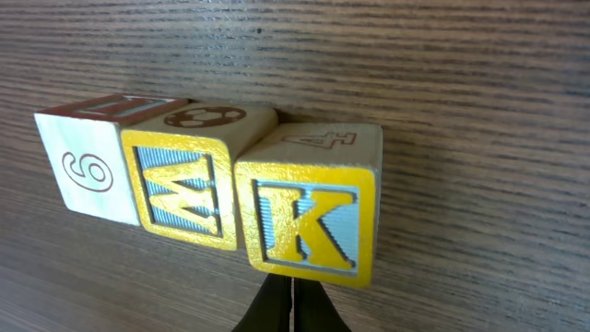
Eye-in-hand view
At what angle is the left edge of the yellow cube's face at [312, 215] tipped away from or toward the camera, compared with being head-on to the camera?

15 degrees away from the camera

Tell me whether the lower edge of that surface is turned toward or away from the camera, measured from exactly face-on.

away from the camera

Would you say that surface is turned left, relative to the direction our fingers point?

yes

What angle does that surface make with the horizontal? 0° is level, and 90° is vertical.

2 degrees

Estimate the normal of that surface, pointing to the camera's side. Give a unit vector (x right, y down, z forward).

[-0.27, 0.37, -0.89]

